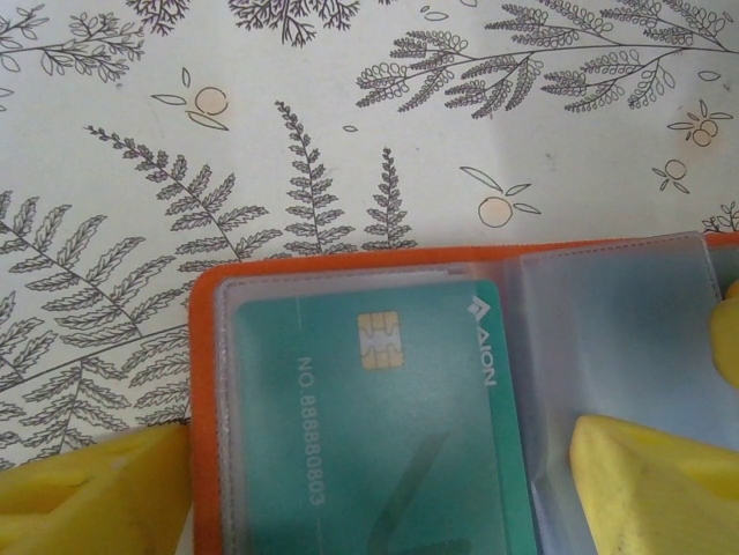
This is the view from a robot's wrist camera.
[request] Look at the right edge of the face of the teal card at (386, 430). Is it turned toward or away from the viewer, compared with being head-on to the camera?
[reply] Away from the viewer.
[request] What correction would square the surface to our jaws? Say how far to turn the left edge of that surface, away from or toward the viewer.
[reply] Turn it away from the viewer by 7 degrees.
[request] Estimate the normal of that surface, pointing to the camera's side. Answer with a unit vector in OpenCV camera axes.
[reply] [0.11, -0.15, -0.98]
